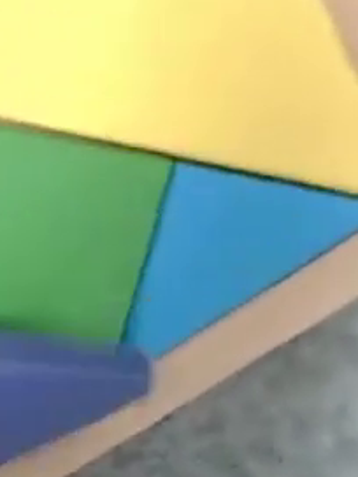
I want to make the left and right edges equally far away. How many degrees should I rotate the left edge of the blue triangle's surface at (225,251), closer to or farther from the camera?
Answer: Turn it farther from the camera by 34 deg.
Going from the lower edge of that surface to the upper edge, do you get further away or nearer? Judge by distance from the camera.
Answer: Nearer.
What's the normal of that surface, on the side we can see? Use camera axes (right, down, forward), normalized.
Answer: (0.51, 0.21, -0.84)
